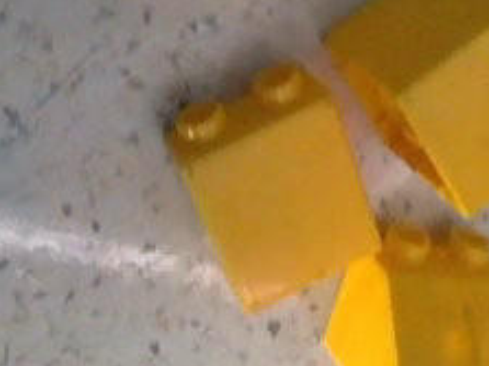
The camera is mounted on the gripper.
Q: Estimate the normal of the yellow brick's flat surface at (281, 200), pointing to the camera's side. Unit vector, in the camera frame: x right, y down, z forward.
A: [0.31, 0.45, -0.84]
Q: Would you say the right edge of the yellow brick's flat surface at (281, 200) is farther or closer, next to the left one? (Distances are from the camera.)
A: farther
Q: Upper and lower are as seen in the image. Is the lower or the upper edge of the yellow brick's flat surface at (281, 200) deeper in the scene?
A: lower
